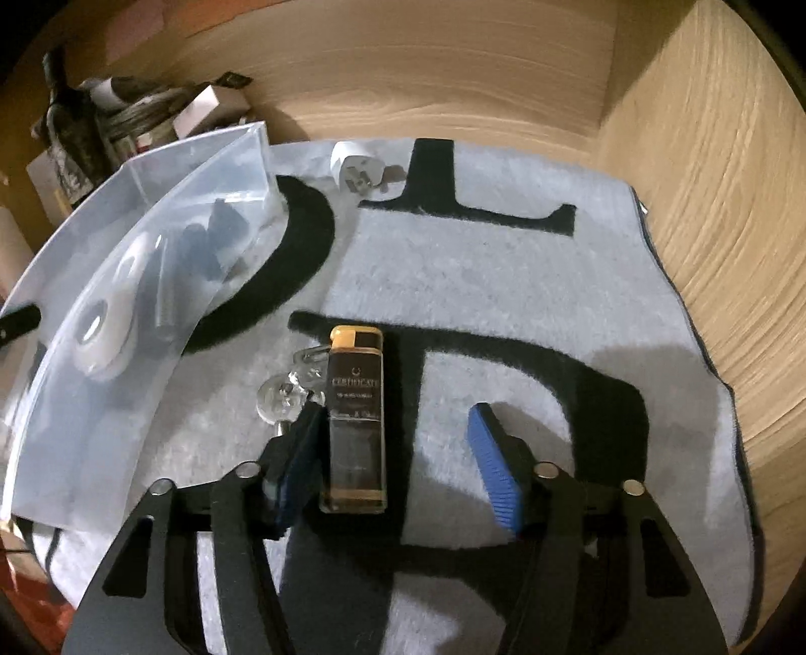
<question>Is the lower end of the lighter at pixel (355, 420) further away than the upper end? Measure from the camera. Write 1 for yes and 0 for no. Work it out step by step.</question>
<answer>Ends: lower (354, 513); upper (358, 325)
Axis, upper to lower (right, down, forward): (0.04, 0.81, -0.58)
Result: 0</answer>
